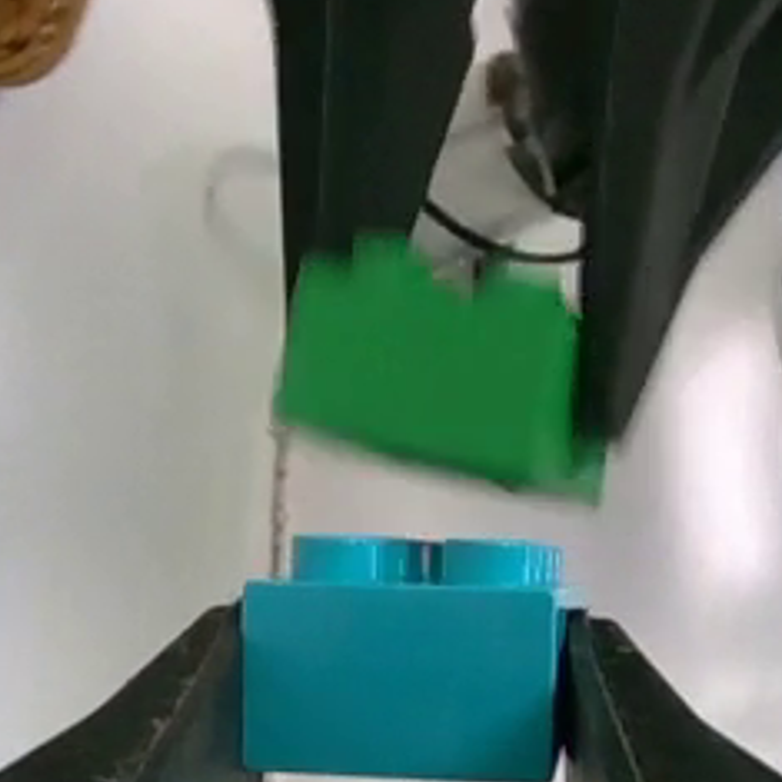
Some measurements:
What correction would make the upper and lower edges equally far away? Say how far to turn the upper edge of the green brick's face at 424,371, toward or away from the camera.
turn it toward the camera by 10 deg
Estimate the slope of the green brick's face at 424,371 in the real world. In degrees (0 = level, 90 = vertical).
65 deg
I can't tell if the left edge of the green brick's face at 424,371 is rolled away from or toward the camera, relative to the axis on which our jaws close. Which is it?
away
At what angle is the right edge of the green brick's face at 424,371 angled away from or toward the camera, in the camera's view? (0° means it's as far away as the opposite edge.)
toward by 15 deg
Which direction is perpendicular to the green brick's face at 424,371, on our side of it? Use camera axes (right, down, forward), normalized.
(-0.28, -0.15, -0.95)
